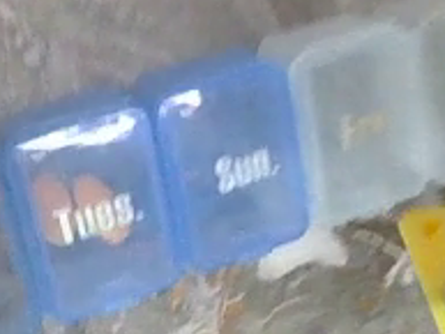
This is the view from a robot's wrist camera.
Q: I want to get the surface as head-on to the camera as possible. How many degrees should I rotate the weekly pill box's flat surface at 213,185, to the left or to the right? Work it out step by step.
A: Normal (right, down, forward): [0.27, 0.18, -0.95]
Result: turn it 15 degrees to the left
